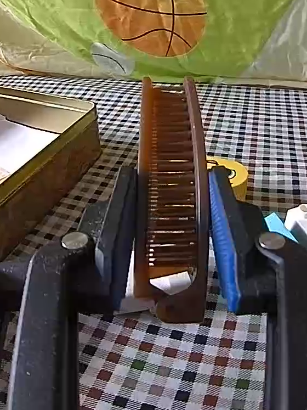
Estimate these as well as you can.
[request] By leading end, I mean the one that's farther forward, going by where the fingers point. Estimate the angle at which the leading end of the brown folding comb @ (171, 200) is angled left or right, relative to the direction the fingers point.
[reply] 0 degrees
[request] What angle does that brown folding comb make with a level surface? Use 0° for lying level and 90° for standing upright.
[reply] 28 degrees
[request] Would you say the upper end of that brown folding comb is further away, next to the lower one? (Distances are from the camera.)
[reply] Yes
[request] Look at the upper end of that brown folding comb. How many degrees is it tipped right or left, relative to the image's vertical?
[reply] 0 degrees
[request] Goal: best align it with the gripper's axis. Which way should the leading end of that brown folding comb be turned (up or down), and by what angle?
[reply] Turn it down by 34 degrees
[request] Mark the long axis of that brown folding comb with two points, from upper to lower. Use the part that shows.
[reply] (171, 76) and (171, 322)
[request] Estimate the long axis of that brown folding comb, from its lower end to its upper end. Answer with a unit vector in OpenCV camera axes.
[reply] (0.03, -0.93, 0.36)
